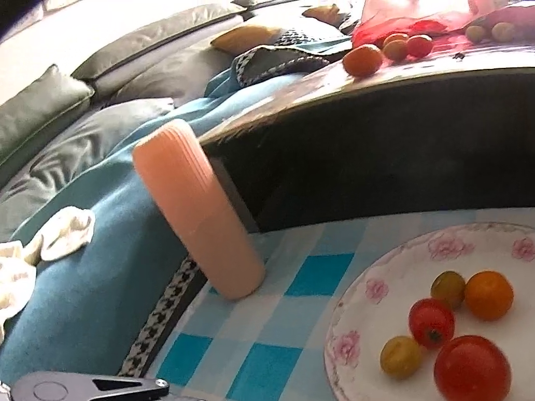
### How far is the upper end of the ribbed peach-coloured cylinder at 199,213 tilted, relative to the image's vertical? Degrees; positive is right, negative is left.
-30

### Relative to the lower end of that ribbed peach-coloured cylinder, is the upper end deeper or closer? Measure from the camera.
closer

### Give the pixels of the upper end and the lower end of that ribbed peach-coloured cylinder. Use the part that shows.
154,131 and 249,294

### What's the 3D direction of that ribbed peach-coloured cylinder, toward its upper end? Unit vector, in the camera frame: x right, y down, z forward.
x=-0.42, y=-0.83, z=-0.37

